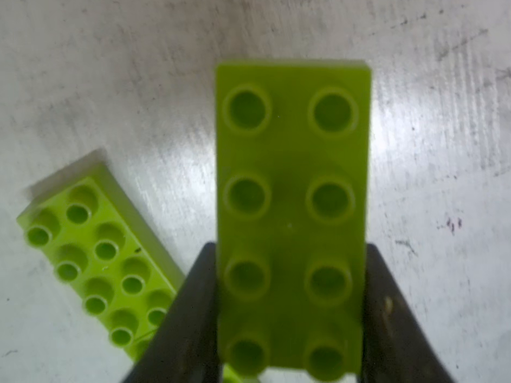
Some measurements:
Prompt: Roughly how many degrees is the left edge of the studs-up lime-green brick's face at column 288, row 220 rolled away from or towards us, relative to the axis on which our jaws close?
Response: 1 degree away from us

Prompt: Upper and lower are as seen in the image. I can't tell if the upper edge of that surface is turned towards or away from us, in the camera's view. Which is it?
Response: towards us

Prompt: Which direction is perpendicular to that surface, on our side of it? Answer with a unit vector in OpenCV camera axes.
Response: (-0.11, 0.43, -0.90)

